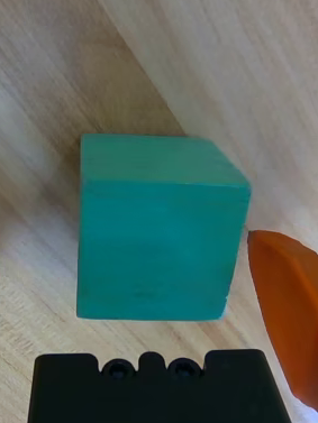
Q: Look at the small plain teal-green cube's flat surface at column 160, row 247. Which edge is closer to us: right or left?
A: the left edge
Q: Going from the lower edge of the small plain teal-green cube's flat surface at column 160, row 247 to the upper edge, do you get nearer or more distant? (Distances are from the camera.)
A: nearer
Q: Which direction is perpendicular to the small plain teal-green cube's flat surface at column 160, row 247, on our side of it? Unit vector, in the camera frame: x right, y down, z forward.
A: [0.15, 0.43, -0.89]
